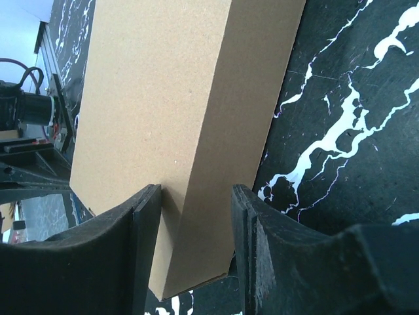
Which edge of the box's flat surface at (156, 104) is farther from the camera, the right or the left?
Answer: Left
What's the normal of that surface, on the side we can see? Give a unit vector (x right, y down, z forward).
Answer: x=-0.70, y=-0.03, z=-0.72
